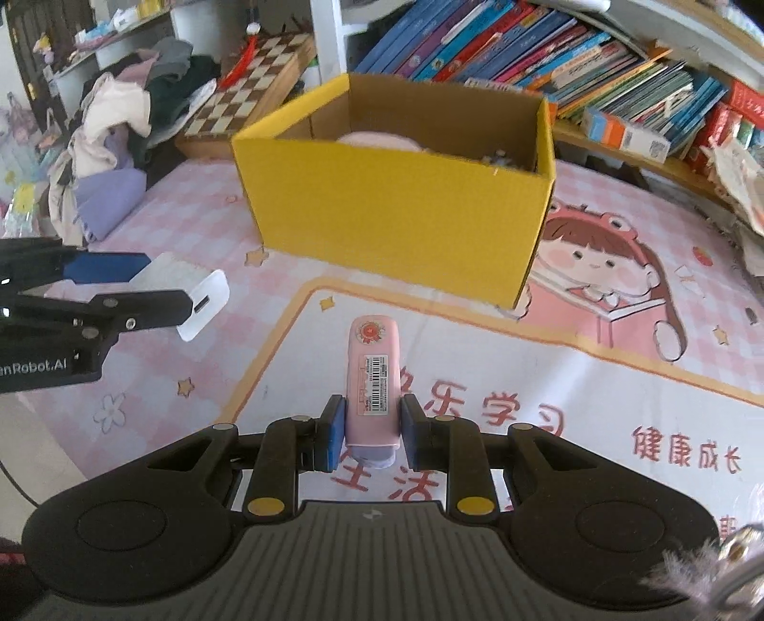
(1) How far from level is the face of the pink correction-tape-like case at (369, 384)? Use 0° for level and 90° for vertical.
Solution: 6 deg.
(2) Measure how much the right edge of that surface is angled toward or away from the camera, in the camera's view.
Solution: 2 deg toward.
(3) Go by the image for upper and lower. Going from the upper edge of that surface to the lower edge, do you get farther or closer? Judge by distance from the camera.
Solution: Closer.
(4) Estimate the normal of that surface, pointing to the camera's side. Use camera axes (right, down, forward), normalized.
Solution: (0.00, -0.55, -0.84)
